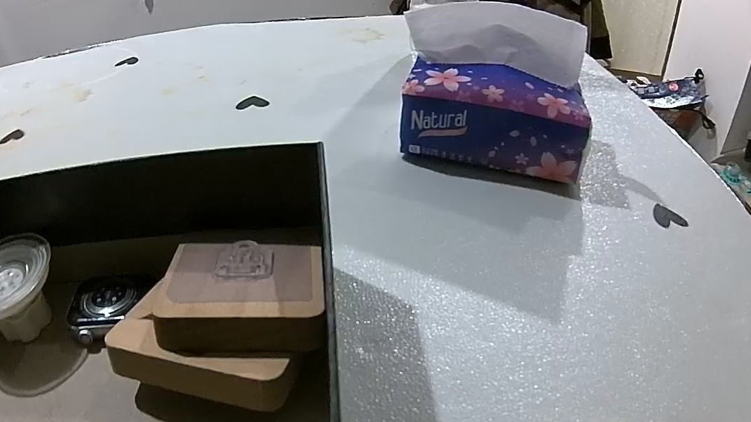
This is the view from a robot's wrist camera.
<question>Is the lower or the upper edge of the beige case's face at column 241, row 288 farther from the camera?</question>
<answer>the upper edge</answer>
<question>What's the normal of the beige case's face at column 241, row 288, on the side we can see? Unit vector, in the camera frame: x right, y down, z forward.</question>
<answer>x=0.06, y=-0.90, z=-0.43</answer>
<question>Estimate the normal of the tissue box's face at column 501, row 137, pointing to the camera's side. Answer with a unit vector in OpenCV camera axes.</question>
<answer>x=-0.25, y=0.55, z=-0.80</answer>
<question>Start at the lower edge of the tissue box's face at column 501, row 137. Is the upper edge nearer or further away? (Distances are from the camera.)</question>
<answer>nearer</answer>
